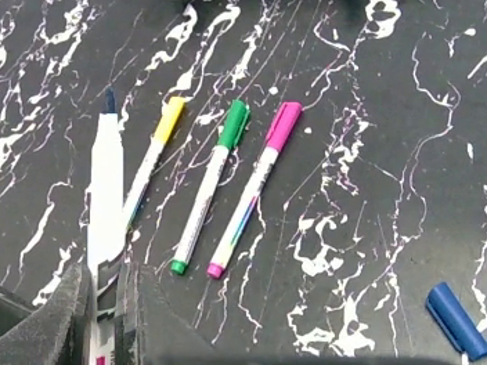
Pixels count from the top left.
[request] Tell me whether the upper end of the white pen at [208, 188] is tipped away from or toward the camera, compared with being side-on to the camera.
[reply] Away.
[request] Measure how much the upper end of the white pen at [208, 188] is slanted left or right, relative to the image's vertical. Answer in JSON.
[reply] {"direction": "right", "degrees": 21}
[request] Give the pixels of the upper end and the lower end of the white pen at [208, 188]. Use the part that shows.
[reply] [242, 101] and [175, 272]
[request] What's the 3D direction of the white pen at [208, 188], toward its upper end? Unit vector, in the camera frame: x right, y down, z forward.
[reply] (0.31, -0.86, 0.40)
